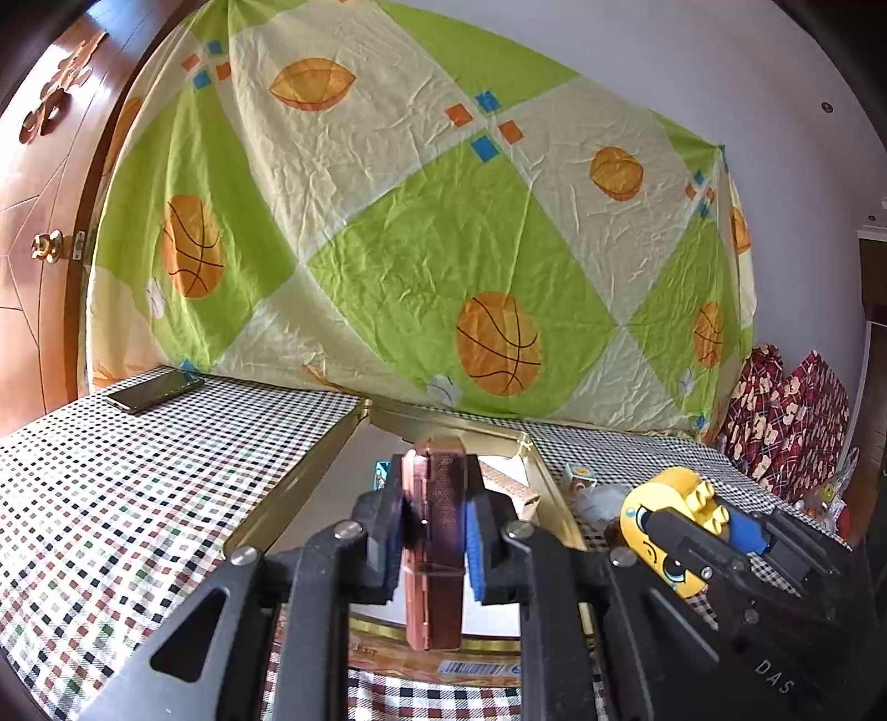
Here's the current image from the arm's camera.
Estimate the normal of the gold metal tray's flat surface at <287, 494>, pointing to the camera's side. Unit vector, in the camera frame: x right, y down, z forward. [0.98, 0.18, -0.01]
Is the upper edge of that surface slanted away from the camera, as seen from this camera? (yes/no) no
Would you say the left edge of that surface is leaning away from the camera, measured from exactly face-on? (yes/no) no
